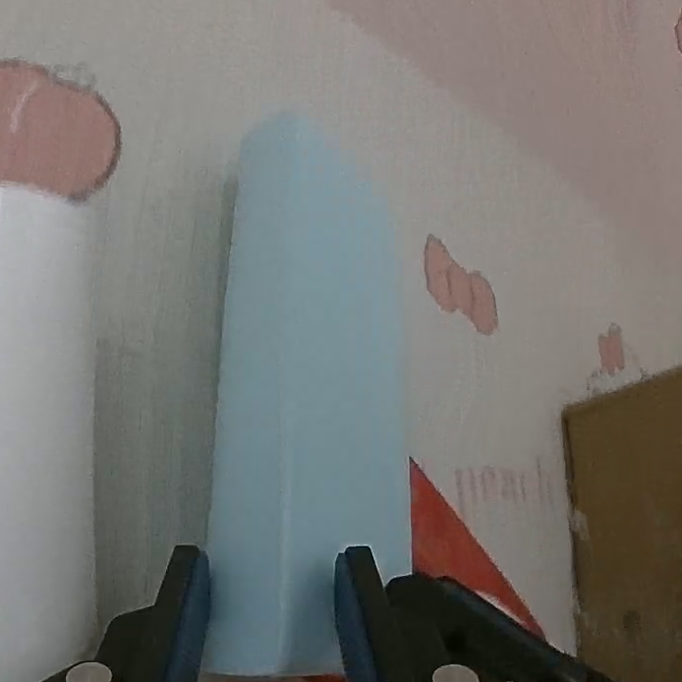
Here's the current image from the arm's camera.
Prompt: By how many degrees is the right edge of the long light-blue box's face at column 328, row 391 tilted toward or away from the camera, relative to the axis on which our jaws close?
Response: 46° away

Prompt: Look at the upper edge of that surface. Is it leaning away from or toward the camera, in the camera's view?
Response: Away

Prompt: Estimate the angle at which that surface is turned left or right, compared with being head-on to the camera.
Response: 54° right

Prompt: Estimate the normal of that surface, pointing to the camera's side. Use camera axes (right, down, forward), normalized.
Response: x=0.79, y=-0.31, z=-0.53

